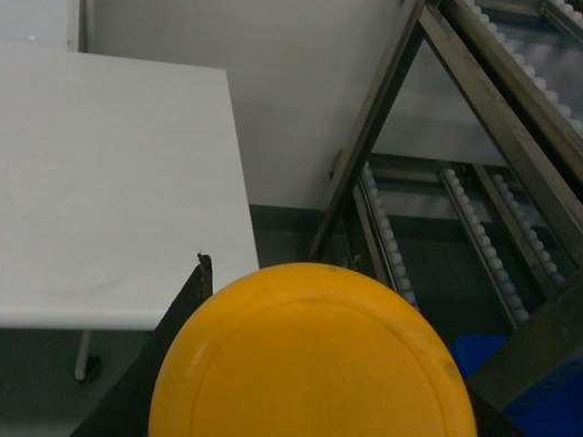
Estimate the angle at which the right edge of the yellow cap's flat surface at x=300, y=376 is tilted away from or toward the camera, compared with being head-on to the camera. 4 deg away from the camera.
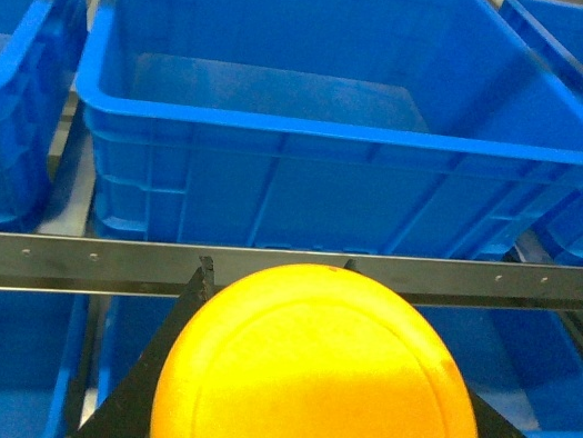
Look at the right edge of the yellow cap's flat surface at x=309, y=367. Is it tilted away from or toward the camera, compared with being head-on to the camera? Away from the camera.
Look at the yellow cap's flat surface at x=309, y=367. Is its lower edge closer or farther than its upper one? Closer.
